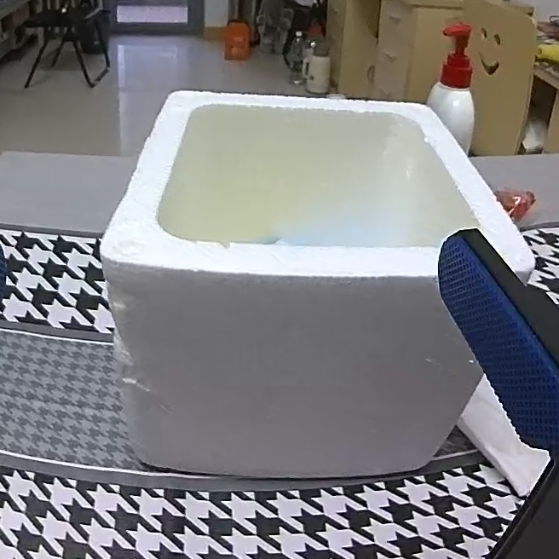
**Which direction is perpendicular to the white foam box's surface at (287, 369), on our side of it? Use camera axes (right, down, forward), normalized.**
[0.02, 0.65, -0.76]

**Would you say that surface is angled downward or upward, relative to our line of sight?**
down

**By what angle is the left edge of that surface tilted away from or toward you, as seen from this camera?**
3 deg toward

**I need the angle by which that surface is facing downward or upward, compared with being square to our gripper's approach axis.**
4 deg down

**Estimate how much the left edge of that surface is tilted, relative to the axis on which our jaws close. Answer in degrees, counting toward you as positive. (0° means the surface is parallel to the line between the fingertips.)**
-5

